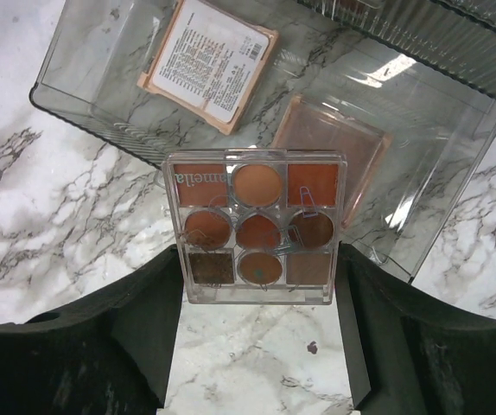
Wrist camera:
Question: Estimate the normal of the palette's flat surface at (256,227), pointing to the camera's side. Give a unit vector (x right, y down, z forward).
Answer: [-0.08, 0.40, -0.91]

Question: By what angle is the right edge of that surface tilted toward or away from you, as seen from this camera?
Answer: 4 deg toward

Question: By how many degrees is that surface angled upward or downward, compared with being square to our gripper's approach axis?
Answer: 26 deg up

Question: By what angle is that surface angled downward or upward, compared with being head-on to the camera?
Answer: 27 deg down

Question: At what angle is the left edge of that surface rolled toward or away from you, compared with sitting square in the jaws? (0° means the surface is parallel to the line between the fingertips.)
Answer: 1 deg toward

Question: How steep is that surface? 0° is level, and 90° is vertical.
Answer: 18 deg

